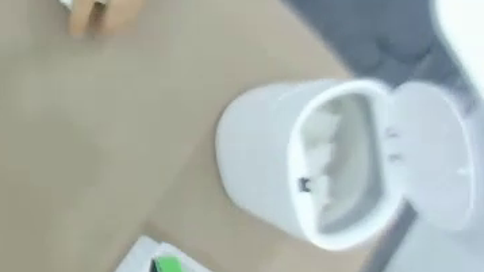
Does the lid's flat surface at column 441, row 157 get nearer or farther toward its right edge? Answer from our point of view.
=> nearer
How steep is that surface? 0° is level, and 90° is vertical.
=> 73°
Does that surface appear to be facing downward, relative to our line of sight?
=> yes
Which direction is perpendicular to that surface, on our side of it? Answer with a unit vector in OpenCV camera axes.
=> x=-0.96, y=0.23, z=-0.16
